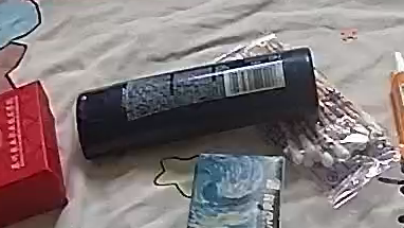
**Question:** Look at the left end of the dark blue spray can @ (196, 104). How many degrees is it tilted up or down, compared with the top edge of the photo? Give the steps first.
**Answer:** Ends: left (77, 129); right (316, 82)
Result: down by 11°

